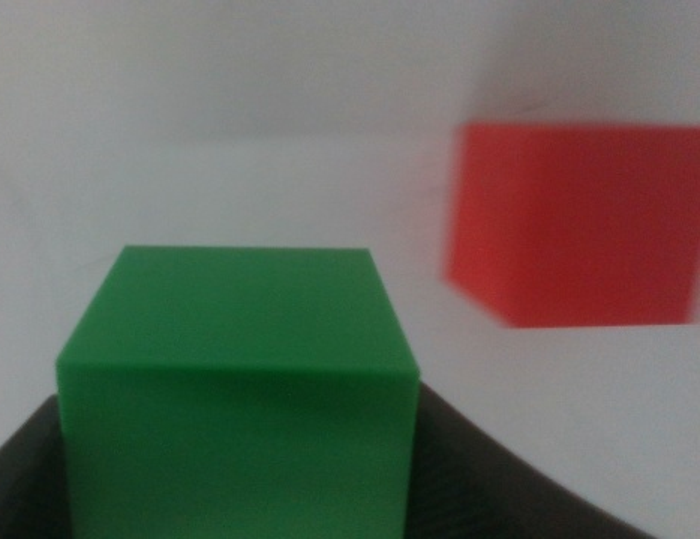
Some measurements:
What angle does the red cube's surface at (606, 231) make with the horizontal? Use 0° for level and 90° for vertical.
3 degrees

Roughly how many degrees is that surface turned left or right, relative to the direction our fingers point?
left by 1 degree

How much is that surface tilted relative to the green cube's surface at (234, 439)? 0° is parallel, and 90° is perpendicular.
1 degree

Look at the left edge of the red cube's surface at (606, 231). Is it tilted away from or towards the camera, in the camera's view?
towards

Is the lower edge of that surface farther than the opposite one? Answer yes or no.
yes

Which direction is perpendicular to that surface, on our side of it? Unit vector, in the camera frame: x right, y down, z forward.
x=0.17, y=0.23, z=-0.96

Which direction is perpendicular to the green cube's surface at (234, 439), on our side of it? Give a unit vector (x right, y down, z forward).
x=0.18, y=0.22, z=-0.96

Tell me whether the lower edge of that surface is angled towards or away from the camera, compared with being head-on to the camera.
away

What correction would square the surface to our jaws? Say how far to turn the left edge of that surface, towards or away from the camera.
0 degrees

